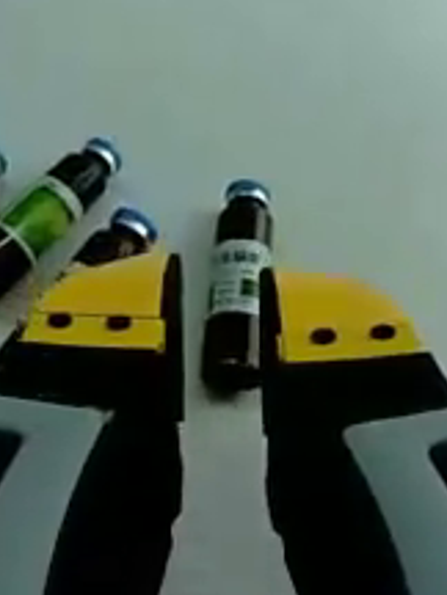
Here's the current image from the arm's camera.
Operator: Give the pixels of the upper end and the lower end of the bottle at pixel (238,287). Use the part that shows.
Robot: (249,180) and (226,393)
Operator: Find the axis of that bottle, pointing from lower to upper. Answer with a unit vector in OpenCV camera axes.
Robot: x=0.11, y=-0.89, z=0.45
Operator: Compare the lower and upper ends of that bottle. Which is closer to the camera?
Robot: lower
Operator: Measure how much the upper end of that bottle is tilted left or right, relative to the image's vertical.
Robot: right by 6°
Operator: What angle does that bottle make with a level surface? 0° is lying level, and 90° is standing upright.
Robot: 2°
